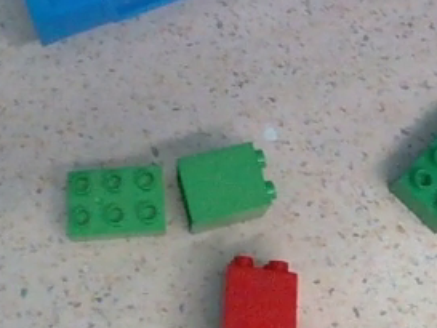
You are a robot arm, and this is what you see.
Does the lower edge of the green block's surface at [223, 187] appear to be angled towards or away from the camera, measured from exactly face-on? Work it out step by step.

Normal (right, down, forward): x=0.07, y=-0.24, z=-0.97
Result: towards the camera

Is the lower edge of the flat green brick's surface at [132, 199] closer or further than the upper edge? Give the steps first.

Normal (right, down, forward): x=0.06, y=-0.22, z=-0.97
Result: closer

